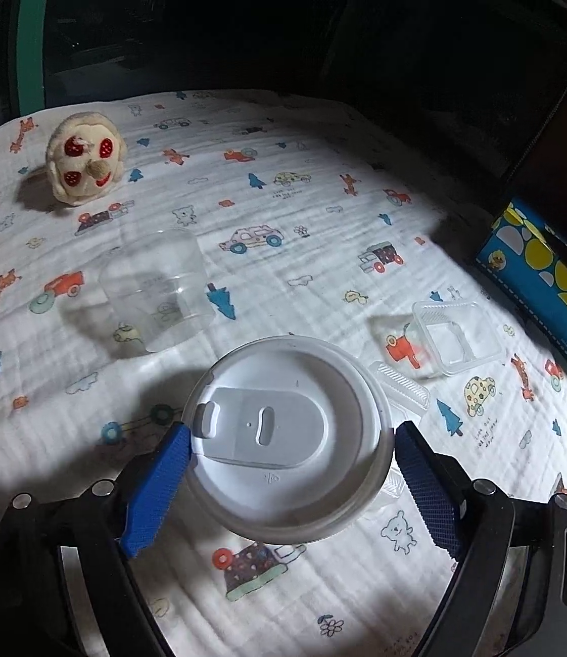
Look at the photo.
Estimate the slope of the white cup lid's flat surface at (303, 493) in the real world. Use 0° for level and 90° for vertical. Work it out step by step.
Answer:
Normal (right, down, forward): x=-0.09, y=-0.46, z=-0.88
Up: x=0.21, y=-0.54, z=-0.81
Result: 19 deg.
